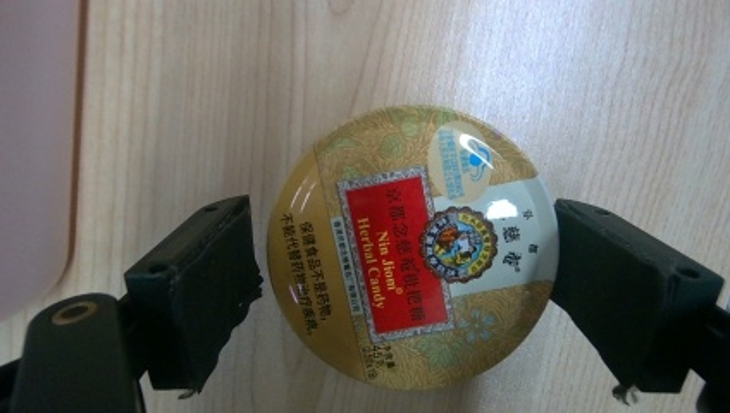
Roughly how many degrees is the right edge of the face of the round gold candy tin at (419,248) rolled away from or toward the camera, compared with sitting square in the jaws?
3° toward the camera

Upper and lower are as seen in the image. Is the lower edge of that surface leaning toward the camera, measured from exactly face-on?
no

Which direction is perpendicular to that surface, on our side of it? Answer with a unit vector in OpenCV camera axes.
[-0.05, 0.11, -0.99]

